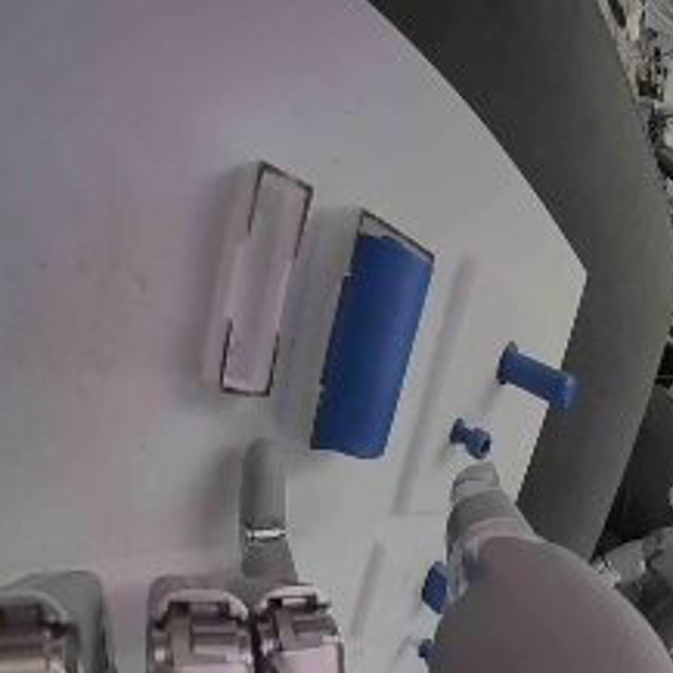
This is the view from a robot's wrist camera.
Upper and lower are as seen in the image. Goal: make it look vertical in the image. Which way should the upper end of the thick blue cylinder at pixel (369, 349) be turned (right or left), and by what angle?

Turn it 15 degrees left.

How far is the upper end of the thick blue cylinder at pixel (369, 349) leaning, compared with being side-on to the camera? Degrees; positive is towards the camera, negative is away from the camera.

6

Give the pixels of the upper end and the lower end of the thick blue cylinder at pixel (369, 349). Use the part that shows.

(398, 241) and (343, 455)

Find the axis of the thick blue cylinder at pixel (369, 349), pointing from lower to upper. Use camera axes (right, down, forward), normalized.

(0.28, -0.95, -0.09)

